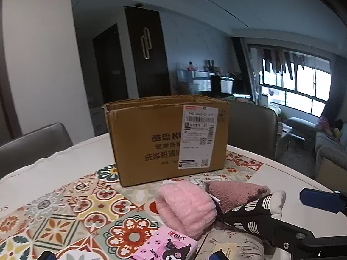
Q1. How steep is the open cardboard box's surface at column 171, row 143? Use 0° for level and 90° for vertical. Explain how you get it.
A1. Normal (right, down, forward): x=0.35, y=0.25, z=-0.90
Up: x=-0.04, y=-0.97, z=-0.26
Result: 89 degrees

